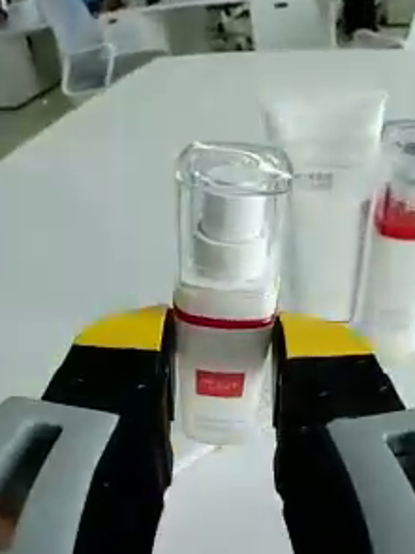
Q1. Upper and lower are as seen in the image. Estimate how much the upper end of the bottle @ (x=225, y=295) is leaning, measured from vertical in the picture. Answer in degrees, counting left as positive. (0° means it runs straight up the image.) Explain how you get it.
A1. Ends: upper (x=237, y=144); lower (x=211, y=443)
Result: -5

